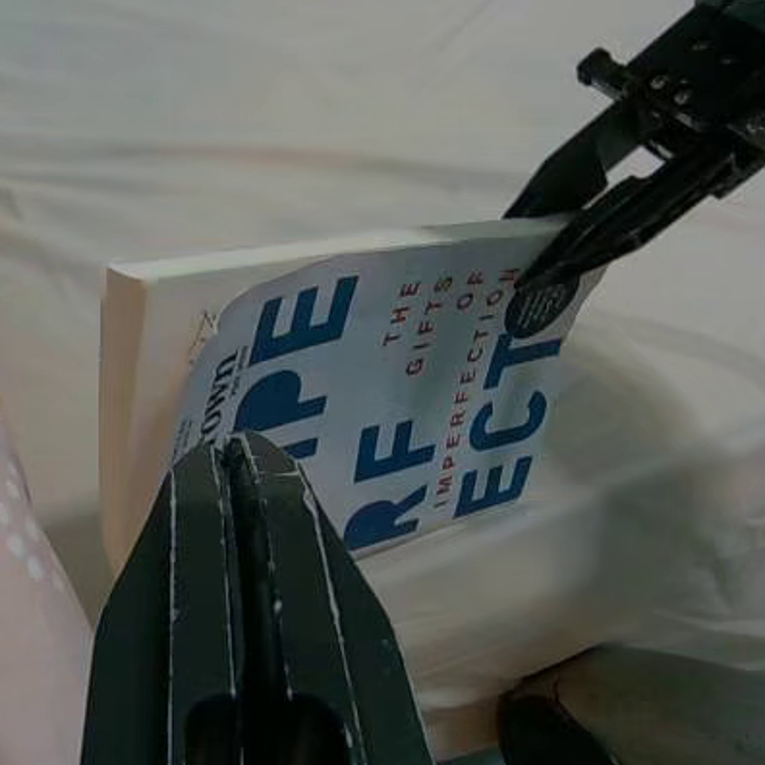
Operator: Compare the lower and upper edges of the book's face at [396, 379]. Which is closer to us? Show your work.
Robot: Normal (right, down, forward): (0.63, 0.49, -0.60)
Result: upper
